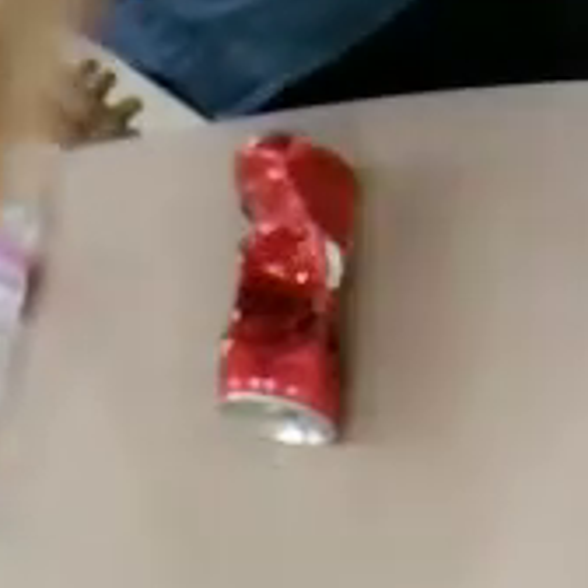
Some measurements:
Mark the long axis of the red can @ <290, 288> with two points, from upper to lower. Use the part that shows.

<303, 139> and <270, 438>

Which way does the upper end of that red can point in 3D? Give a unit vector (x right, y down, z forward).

(0.15, -0.90, 0.41)

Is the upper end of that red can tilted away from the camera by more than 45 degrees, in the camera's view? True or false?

false

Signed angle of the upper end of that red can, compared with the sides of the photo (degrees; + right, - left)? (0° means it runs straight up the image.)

6

